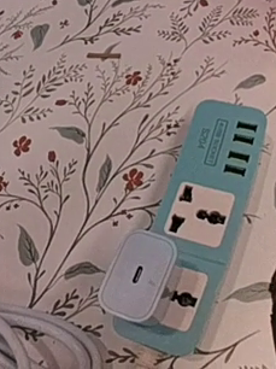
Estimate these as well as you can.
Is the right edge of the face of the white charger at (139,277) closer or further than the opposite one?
Closer
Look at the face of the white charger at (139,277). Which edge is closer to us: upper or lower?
Lower
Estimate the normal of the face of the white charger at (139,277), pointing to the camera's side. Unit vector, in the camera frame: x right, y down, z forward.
(-0.16, -0.38, -0.91)
